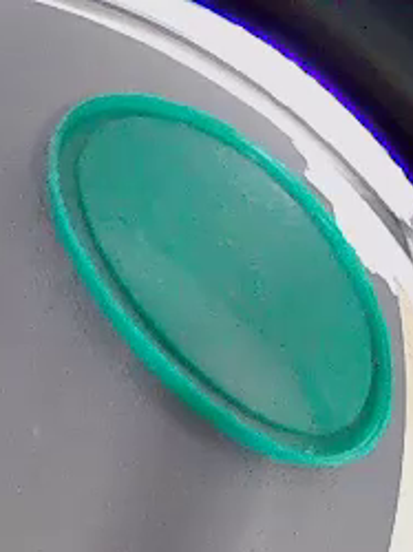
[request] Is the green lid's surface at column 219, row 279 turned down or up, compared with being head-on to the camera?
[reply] Up
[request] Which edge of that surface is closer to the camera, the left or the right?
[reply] Left
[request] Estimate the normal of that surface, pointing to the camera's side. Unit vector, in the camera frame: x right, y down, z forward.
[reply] x=0.51, y=-0.46, z=-0.73
